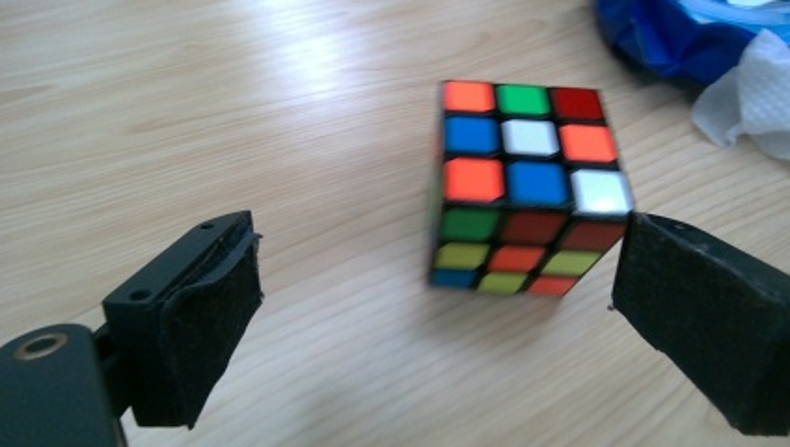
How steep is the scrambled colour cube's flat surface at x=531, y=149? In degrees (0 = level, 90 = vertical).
0°.
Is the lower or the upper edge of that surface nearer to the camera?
The lower edge.
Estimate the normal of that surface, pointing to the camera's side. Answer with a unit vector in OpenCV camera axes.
(0.02, -0.54, -0.84)
